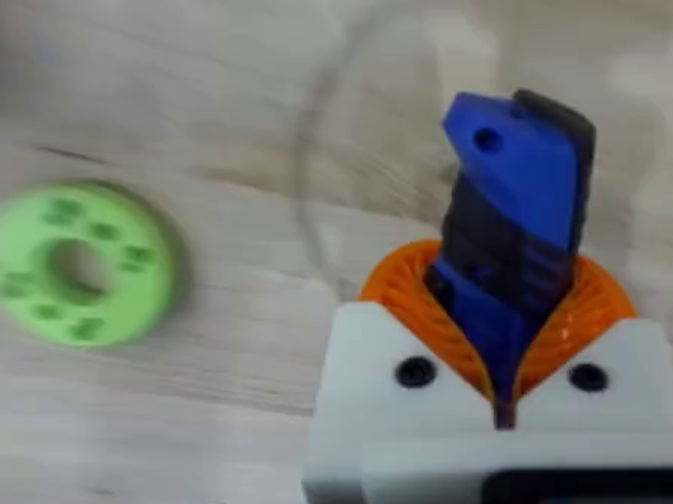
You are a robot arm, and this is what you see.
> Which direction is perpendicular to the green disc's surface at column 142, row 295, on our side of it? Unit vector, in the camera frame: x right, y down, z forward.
[-0.16, 0.35, -0.92]
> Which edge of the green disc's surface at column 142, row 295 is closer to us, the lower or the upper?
Upper
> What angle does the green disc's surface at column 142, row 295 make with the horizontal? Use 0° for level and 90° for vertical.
0 degrees
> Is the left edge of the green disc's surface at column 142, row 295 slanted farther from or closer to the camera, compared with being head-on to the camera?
Farther
